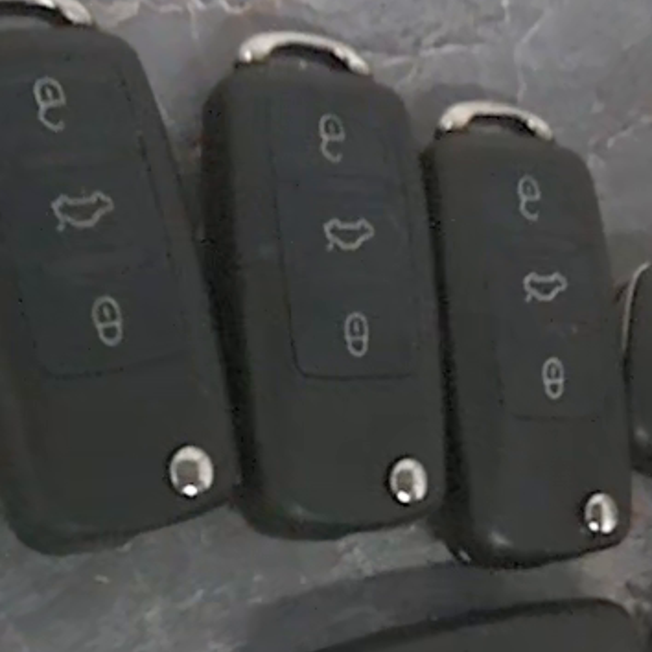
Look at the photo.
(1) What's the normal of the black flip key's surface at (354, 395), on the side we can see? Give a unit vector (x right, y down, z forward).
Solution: x=0.44, y=-0.18, z=-0.88
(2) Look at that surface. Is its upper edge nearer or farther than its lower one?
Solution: farther
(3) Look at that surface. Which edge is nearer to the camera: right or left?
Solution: left
